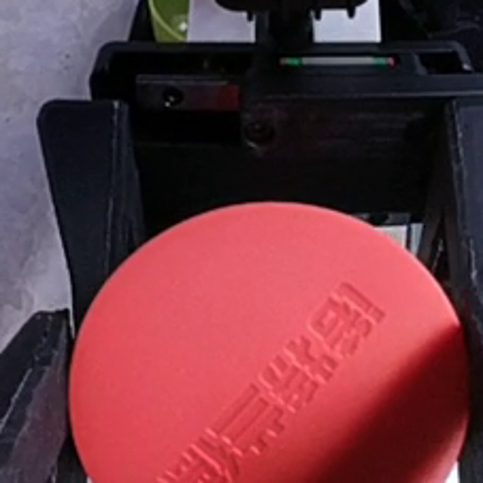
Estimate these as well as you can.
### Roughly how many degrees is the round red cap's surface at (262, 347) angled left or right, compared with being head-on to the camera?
right by 4°

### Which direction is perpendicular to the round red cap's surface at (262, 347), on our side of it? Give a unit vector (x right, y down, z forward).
x=0.04, y=-0.15, z=-0.99

